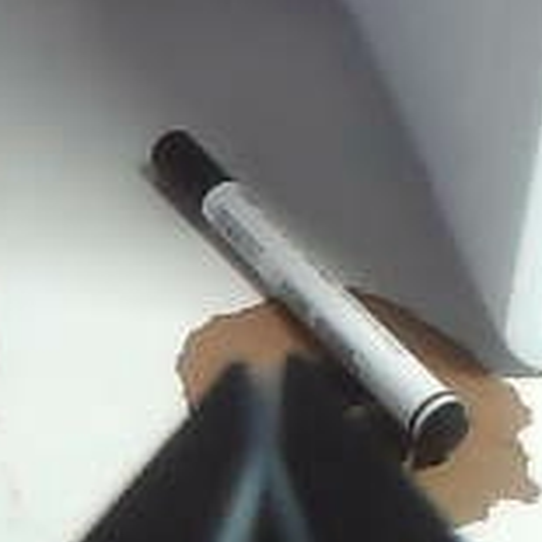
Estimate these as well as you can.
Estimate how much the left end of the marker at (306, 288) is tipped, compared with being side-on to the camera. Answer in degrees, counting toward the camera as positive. -37
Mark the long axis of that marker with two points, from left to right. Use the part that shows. (158, 141) and (460, 441)
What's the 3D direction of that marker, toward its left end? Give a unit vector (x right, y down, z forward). (-0.56, -0.56, 0.61)
